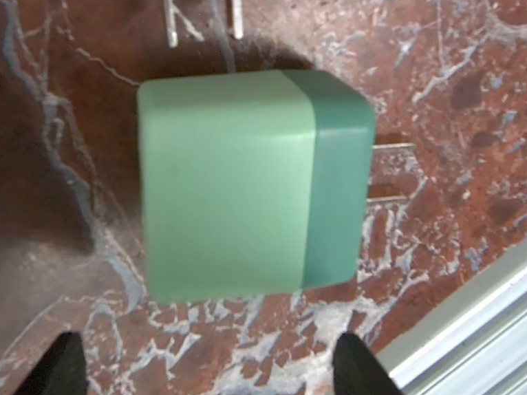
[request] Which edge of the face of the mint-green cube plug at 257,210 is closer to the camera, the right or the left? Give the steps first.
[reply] Normal (right, down, forward): x=0.27, y=0.49, z=-0.83
Result: The left edge
